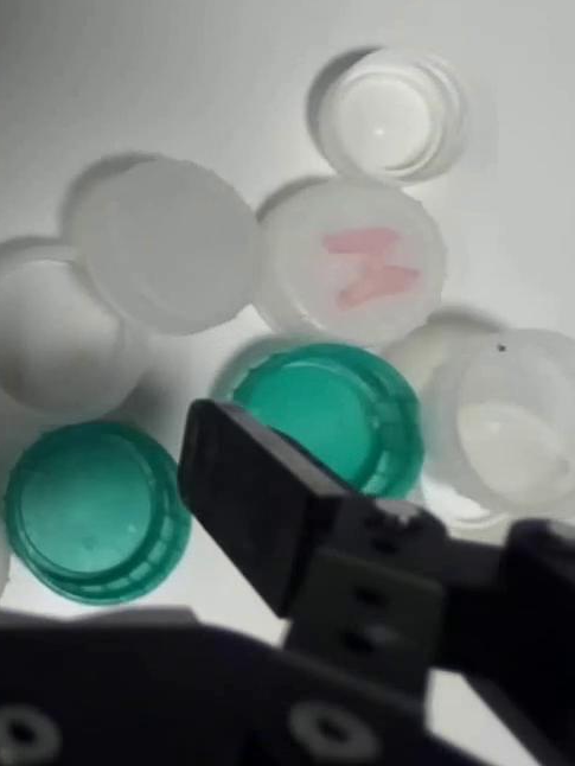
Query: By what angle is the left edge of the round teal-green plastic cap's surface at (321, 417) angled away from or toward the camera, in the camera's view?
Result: 32 degrees toward
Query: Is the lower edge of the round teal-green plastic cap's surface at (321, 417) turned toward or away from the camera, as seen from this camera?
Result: Away
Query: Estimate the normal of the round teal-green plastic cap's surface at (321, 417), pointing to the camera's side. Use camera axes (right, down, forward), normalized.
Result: [0.49, 0.09, -0.87]
